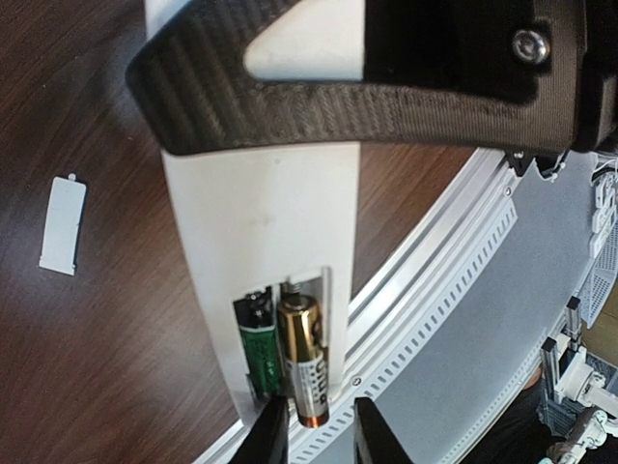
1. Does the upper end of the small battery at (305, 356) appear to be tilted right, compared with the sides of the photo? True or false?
false
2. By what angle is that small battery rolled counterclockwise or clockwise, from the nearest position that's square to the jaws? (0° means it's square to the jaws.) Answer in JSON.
{"direction": "counterclockwise", "degrees": 5}
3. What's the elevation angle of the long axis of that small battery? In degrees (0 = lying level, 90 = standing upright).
2 degrees
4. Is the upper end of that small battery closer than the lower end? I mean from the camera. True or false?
true
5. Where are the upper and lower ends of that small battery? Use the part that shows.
(295, 285) and (316, 427)
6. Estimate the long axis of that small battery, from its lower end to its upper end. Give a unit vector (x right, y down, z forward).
[-0.09, -0.93, -0.35]
